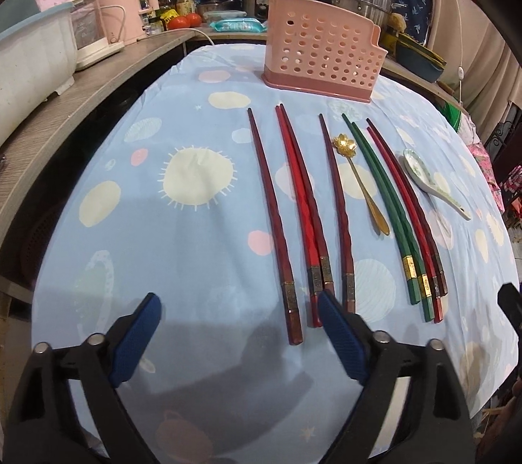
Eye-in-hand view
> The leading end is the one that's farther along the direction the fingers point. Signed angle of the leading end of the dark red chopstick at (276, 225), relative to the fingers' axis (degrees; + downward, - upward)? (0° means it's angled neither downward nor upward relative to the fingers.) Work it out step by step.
Ends: upper (248, 108); lower (296, 345)
Axis, lower to upper (right, down, forward): (-0.14, -0.88, 0.46)
Fingers: (-0.12, -0.27, 0.96)
Result: -46
